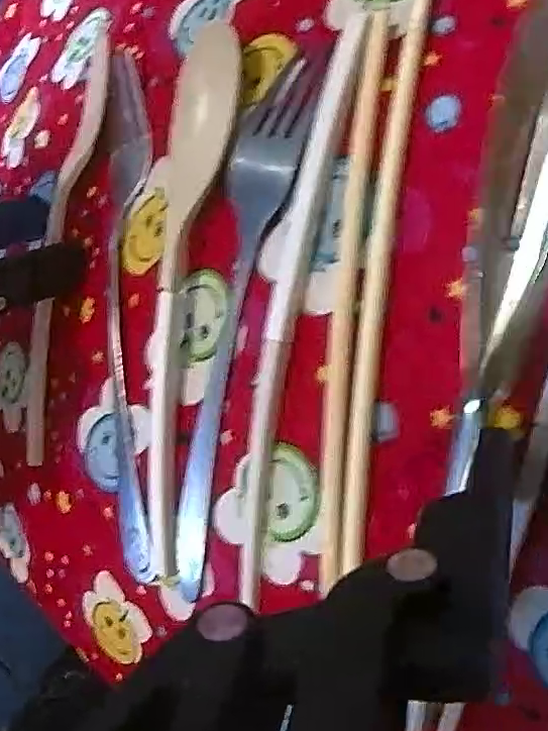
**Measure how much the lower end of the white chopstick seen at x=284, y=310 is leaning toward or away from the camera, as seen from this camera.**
away by 7 degrees

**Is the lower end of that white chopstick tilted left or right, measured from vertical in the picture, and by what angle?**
left by 11 degrees

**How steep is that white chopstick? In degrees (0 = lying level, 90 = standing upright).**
2 degrees

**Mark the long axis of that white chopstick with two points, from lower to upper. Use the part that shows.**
x=247, y=609 and x=359, y=17

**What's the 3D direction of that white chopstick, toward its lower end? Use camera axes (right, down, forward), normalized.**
[-0.18, 0.97, 0.19]

